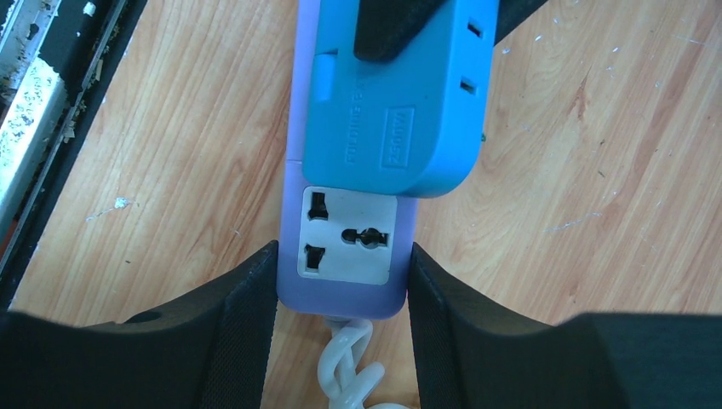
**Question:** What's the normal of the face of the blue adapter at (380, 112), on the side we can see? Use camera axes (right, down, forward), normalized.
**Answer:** x=-0.73, y=-0.02, z=-0.68

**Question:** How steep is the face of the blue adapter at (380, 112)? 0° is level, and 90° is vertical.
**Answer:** 66°

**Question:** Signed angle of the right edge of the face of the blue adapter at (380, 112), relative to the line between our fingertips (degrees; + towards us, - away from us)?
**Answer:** 47

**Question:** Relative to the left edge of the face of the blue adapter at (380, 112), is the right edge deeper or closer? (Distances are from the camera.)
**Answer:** closer

